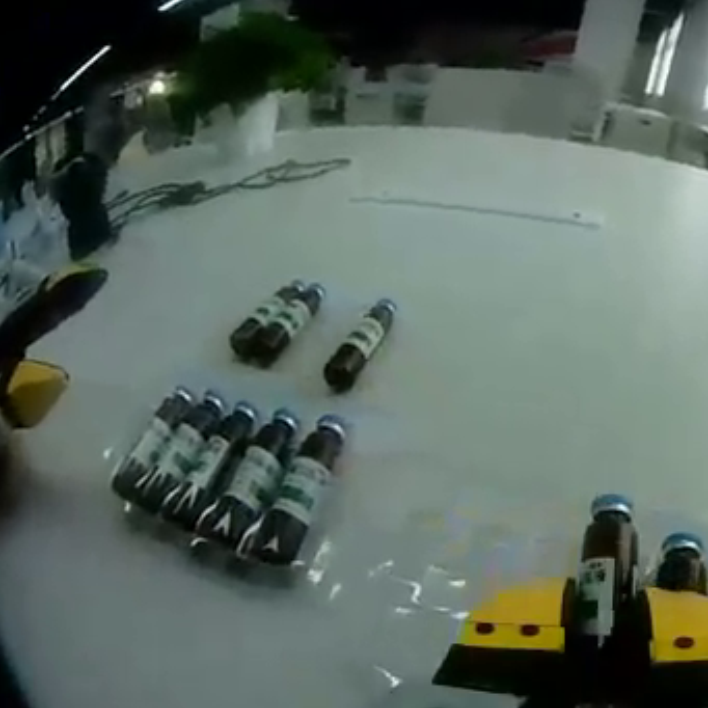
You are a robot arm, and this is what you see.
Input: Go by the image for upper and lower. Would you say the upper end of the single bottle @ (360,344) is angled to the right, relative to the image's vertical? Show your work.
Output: Ends: upper (392,302); lower (330,387)
Result: Yes.
